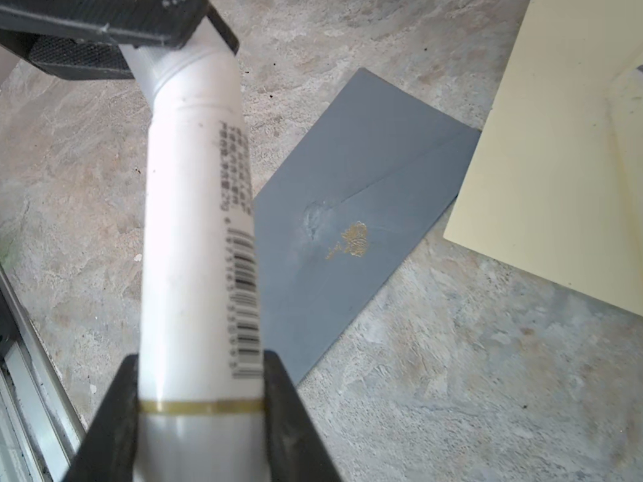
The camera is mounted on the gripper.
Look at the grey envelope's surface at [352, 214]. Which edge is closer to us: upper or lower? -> Lower.
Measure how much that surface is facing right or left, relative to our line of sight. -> Left by 12°.
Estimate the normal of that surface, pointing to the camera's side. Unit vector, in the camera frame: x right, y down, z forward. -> [-0.27, -0.21, -0.94]
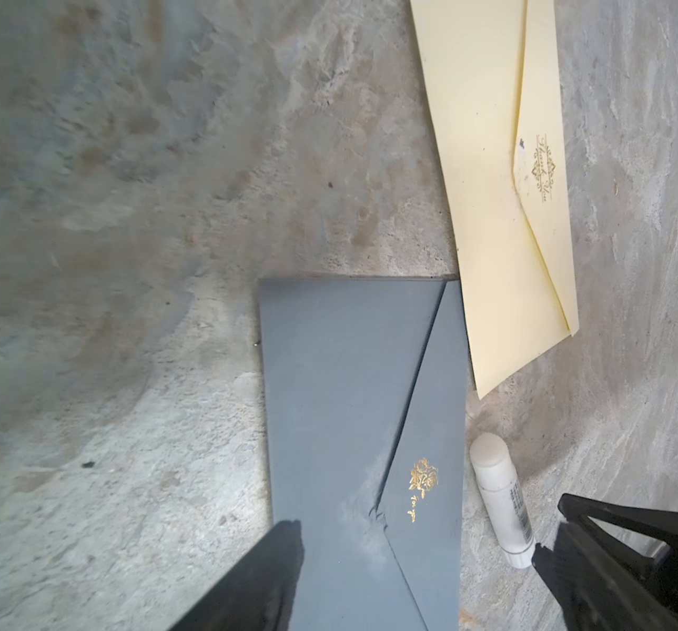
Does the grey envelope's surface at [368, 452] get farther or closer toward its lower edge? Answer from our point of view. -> Farther.
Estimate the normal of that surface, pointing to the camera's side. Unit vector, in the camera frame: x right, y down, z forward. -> [0.36, 0.10, -0.93]
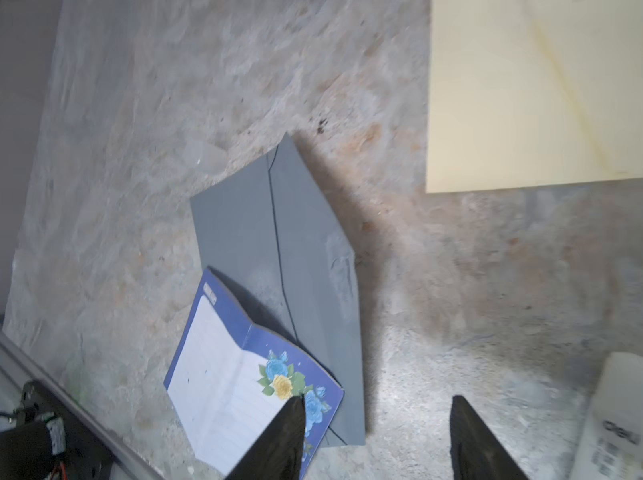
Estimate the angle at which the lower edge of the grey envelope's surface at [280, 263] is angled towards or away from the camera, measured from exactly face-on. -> Towards by 3°.
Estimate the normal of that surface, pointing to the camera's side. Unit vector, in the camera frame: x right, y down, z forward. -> [-0.55, -0.11, -0.82]
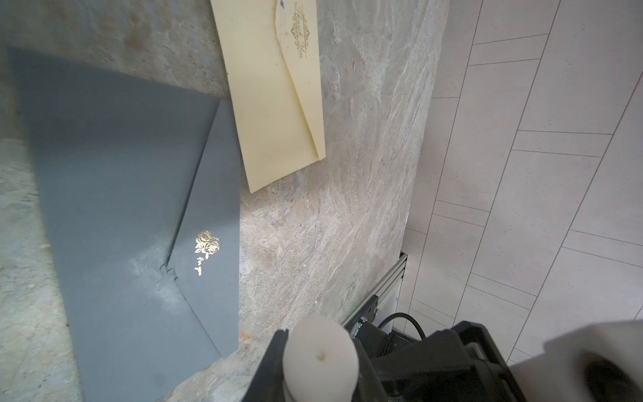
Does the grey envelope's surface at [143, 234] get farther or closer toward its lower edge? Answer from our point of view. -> Farther.
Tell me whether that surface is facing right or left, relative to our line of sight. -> Right.
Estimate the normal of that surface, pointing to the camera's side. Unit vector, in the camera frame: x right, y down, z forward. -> [0.77, 0.23, -0.59]
